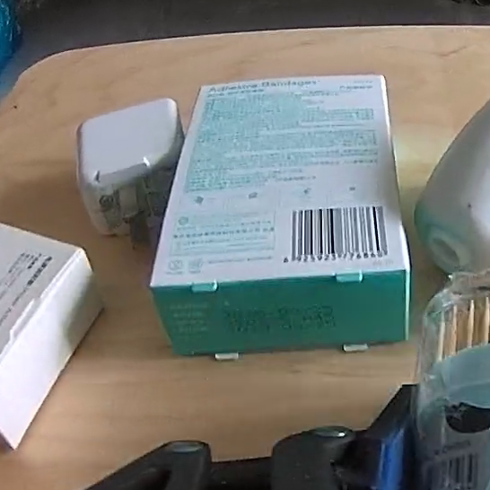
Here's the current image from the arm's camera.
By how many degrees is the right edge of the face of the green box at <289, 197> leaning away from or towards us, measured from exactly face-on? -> Towards us by 9 degrees
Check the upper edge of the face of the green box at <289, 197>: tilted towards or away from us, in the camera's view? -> Away from us
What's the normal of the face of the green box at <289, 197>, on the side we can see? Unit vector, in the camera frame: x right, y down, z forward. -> x=-0.16, y=-0.70, z=-0.69
